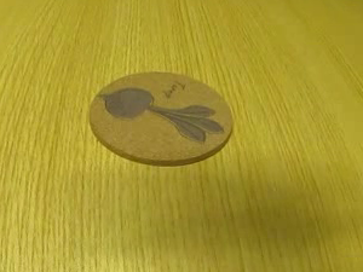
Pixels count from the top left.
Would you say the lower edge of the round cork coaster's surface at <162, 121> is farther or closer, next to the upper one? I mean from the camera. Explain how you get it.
Normal (right, down, forward): [0.12, -0.67, -0.73]
Result: Closer
